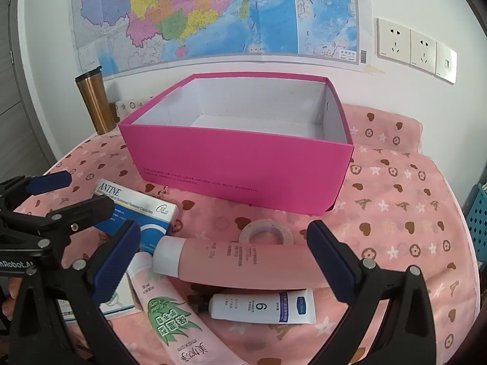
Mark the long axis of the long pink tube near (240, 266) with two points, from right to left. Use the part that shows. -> (328, 266) and (153, 253)
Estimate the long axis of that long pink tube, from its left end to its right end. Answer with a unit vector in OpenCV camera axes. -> (0.99, 0.11, 0.07)
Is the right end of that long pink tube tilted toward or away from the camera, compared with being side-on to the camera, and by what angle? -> 7 degrees away
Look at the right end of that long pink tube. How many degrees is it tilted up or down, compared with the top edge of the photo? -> 4 degrees down
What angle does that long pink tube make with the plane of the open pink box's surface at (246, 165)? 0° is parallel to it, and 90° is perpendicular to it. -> 15 degrees
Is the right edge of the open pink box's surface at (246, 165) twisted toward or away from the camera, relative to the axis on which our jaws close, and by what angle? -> 21 degrees toward
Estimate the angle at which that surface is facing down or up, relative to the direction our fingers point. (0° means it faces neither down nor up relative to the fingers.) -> 28 degrees down
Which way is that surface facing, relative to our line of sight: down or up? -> down
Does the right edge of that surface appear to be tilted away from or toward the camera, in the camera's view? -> toward
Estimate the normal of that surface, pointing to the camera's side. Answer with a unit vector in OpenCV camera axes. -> (-0.29, 0.69, -0.67)
